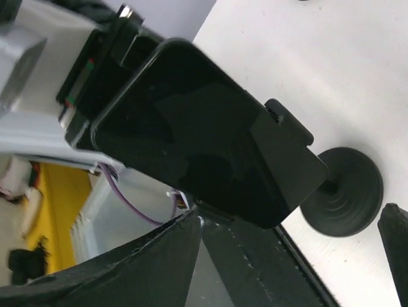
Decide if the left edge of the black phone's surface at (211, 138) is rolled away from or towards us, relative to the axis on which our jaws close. Towards
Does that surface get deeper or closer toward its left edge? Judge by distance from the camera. Closer
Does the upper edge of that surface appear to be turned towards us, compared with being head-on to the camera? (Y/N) Y
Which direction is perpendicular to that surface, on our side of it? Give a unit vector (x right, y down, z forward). x=0.20, y=0.53, z=-0.83
